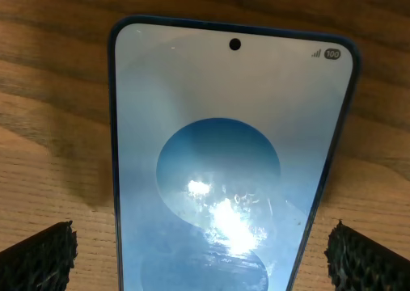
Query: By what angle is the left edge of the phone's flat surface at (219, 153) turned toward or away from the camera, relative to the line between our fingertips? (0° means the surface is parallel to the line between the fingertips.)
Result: away from the camera by 1°
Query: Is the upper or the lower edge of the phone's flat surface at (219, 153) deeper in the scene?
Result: the lower edge
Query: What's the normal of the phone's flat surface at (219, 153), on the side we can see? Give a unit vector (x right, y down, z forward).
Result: [-0.02, 0.36, -0.93]
